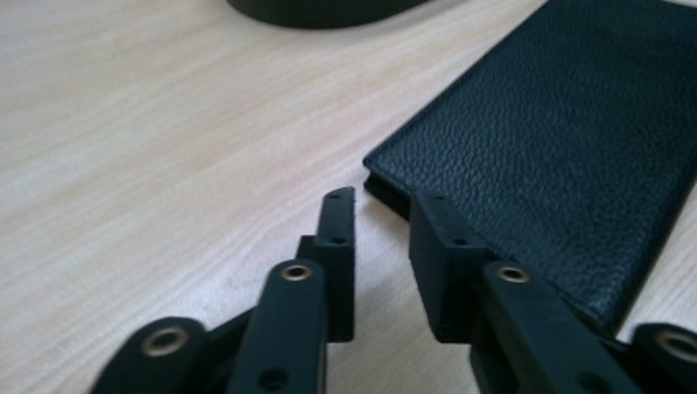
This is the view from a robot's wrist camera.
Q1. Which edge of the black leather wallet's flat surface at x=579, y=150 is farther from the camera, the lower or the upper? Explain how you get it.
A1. Normal (right, down, forward): [-0.04, -0.55, -0.84]
Result: the upper edge

